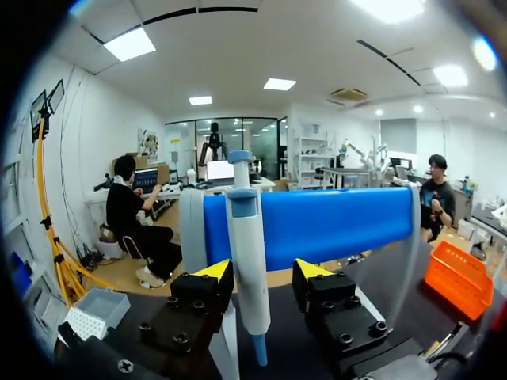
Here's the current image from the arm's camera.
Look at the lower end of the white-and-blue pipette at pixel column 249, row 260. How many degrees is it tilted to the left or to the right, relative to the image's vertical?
7° right.
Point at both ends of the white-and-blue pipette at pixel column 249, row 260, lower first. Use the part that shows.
column 264, row 366 and column 239, row 150
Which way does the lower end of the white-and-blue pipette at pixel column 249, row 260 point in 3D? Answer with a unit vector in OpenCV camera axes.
x=0.08, y=0.99, z=-0.06
